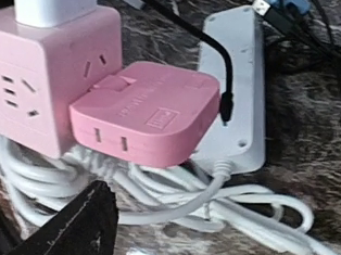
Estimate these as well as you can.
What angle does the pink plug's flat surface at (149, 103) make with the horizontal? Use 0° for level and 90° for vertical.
43 degrees
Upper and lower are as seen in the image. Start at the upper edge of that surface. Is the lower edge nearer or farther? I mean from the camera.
nearer
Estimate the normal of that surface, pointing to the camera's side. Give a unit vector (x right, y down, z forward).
(0.02, -0.80, -0.60)
